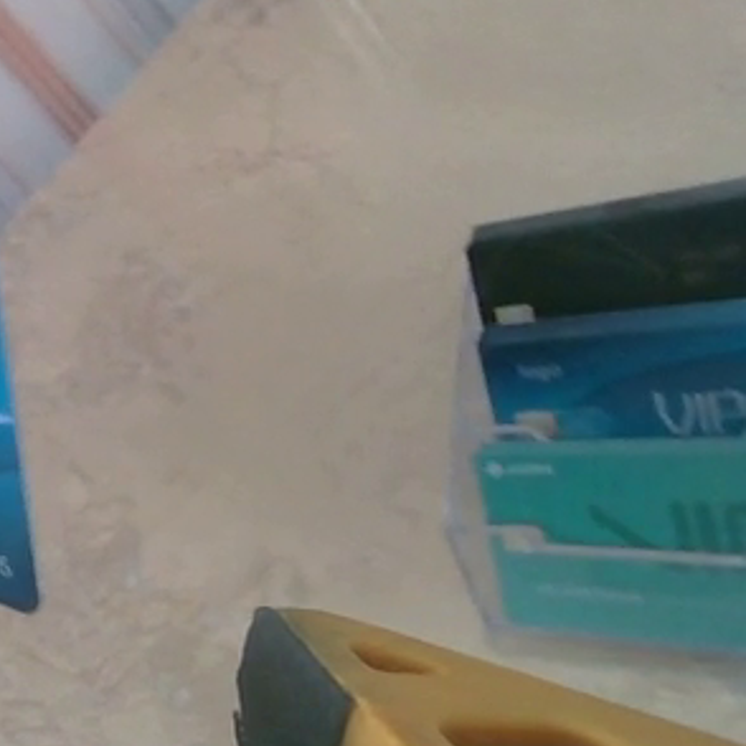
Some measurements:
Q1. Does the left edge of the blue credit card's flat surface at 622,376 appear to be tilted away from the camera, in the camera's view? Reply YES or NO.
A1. YES

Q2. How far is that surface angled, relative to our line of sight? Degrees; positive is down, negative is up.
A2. 13

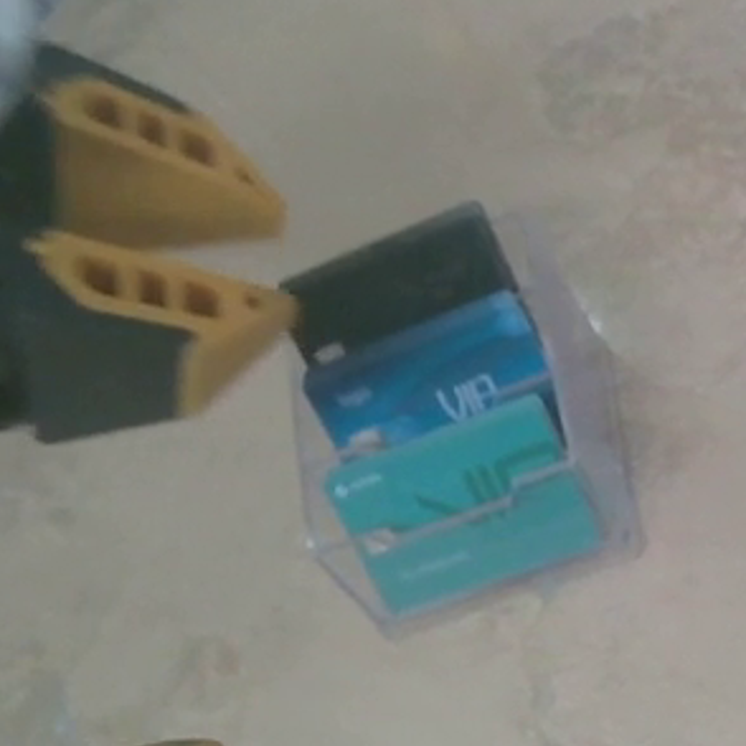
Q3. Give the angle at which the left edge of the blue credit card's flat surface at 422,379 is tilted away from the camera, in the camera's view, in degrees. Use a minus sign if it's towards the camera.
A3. 21

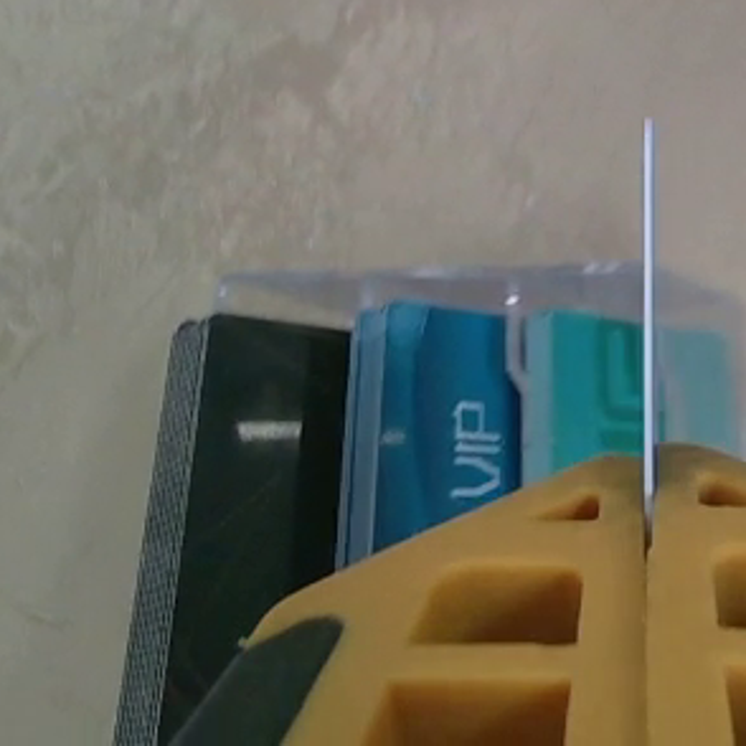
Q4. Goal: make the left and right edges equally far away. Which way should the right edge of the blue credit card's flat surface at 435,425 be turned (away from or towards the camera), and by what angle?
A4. Turn it 30 degrees towards the camera

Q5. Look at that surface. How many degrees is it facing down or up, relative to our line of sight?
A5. 7 degrees up

